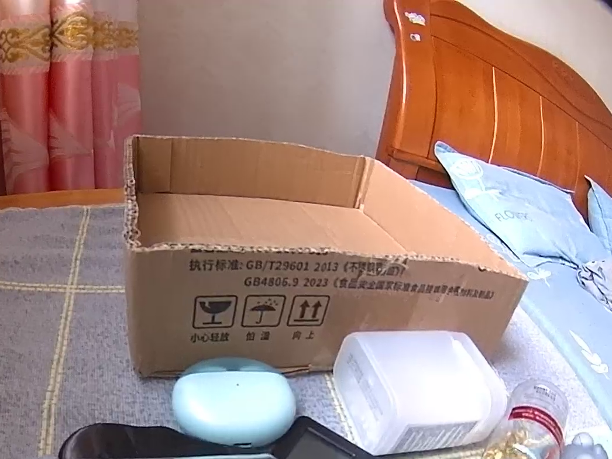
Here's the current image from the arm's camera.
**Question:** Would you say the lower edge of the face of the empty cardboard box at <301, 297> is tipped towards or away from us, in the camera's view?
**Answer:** away from us

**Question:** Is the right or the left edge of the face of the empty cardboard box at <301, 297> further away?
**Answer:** the right edge

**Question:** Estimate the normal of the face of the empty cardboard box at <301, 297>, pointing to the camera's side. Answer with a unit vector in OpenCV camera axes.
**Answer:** x=0.35, y=0.43, z=-0.83

